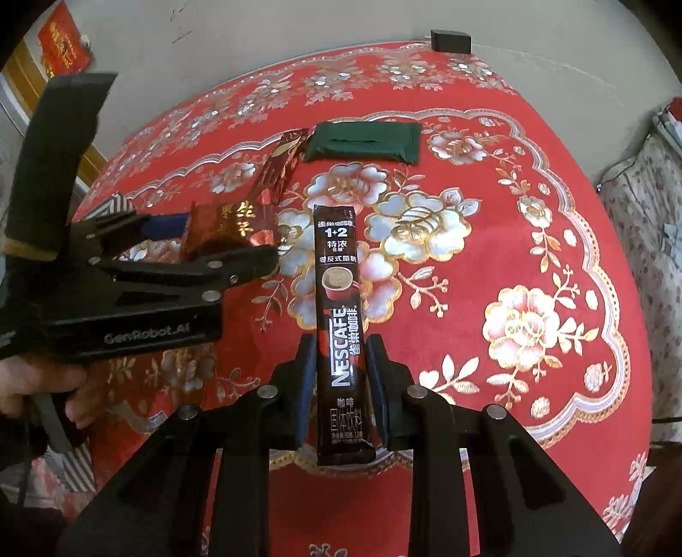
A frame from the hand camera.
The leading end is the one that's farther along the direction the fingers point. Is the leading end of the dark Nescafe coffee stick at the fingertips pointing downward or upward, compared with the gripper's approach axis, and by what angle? 48 degrees up
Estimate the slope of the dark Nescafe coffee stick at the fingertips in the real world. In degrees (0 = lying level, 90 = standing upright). 1 degree
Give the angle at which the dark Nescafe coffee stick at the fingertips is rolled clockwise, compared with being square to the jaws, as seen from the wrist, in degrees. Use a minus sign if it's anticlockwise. -4
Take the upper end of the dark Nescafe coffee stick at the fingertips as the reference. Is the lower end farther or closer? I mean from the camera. closer
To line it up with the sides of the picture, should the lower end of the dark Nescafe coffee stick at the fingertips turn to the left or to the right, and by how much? turn it 3 degrees left
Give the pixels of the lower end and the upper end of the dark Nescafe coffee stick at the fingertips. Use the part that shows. <346, 464> and <333, 205>
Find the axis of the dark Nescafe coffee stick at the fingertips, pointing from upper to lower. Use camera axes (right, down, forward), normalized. [0.05, 0.88, -0.46]
